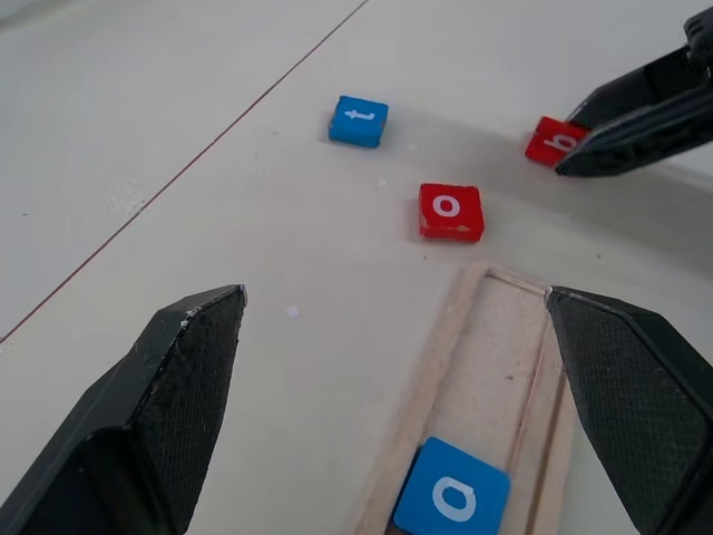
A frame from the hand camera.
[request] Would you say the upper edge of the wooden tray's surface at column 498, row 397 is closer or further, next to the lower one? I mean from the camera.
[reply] Further
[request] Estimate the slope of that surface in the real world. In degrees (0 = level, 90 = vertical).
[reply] 2°
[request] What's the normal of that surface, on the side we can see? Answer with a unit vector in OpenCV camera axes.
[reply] x=0.05, y=-0.58, z=-0.81
